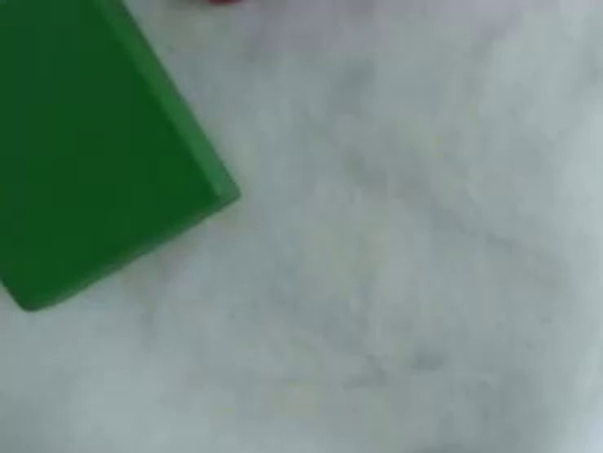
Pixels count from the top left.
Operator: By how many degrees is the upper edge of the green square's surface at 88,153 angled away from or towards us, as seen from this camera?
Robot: towards us by 2°
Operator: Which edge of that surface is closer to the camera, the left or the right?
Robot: the right edge
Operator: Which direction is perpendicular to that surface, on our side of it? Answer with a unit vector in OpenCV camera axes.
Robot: [-0.25, 0.09, -0.96]
